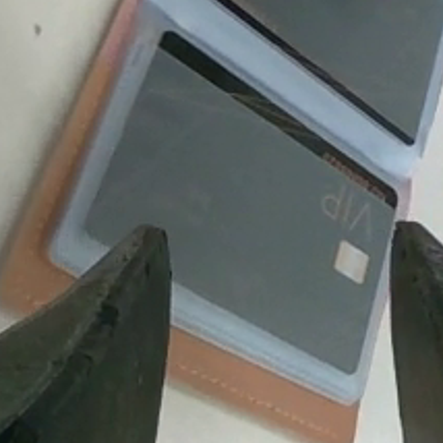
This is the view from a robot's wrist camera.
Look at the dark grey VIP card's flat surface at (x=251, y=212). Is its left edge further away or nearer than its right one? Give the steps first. Normal (right, down, forward): [0.59, -0.10, -0.80]
Result: nearer
